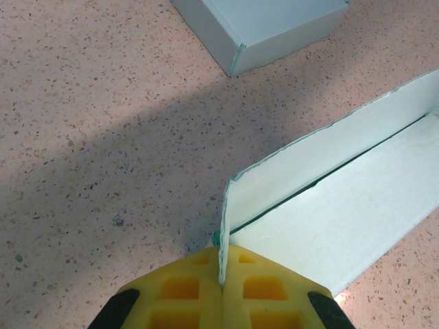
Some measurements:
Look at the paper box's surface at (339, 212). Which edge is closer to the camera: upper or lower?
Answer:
The lower edge.
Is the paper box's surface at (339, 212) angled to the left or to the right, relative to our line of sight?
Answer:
To the right.
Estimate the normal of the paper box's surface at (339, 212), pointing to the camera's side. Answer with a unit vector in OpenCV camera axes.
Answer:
[0.25, -0.34, -0.91]
